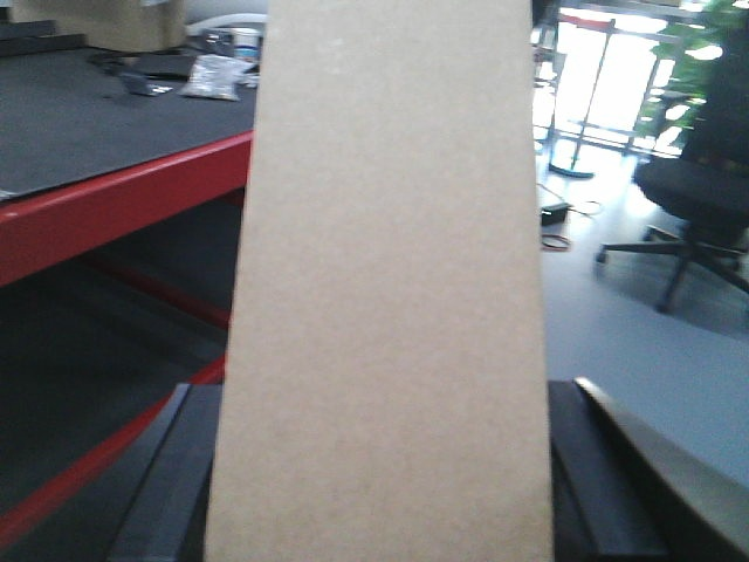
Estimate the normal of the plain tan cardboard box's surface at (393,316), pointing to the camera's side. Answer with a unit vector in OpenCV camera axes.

[0.04, -0.21, -0.98]

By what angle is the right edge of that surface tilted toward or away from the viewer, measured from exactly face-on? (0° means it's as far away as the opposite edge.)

away from the viewer by 4°

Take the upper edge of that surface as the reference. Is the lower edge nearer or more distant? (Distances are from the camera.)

nearer

